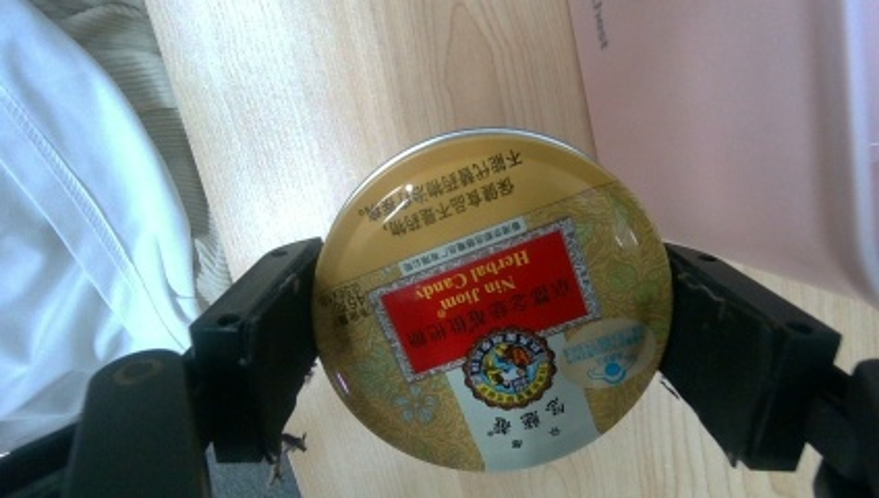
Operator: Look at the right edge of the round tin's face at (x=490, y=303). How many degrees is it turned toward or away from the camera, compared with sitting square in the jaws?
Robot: Toward by 2°.
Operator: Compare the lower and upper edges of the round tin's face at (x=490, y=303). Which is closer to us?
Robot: Upper.
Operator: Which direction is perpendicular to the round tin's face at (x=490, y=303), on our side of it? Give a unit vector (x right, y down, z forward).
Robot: x=-0.02, y=0.19, z=-0.98
